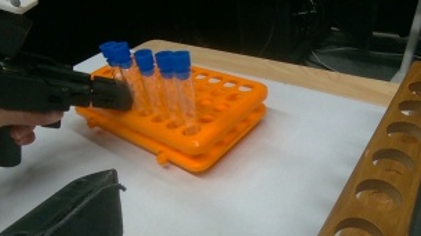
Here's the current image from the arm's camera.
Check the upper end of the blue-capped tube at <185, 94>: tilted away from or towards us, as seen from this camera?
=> Towards us.
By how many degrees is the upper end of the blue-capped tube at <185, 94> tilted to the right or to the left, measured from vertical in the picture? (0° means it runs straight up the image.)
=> To the left by 9°.
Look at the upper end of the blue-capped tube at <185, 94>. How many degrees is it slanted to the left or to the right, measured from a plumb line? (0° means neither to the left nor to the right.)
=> To the right by 5°.
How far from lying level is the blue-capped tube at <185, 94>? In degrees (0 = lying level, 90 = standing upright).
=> 85°.
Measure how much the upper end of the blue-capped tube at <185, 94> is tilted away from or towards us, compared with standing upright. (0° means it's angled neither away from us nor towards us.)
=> Towards us by 1°.
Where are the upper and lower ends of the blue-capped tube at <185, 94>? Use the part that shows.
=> <178, 51> and <192, 134>
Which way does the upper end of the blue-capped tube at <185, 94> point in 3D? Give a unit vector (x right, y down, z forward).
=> x=-0.08, y=-0.83, z=-0.56
